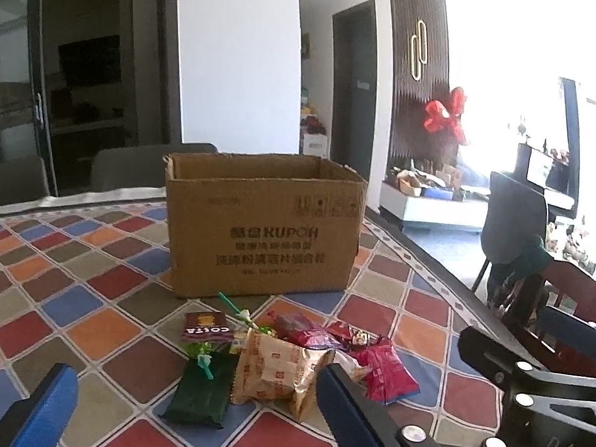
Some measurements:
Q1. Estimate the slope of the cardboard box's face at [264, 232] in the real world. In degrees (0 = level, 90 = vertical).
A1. 88 degrees

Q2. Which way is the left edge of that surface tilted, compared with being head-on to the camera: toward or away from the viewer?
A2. toward the viewer

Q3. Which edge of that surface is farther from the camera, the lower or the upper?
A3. the lower edge

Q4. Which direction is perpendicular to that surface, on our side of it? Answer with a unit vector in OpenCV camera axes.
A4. x=0.29, y=0.41, z=-0.87

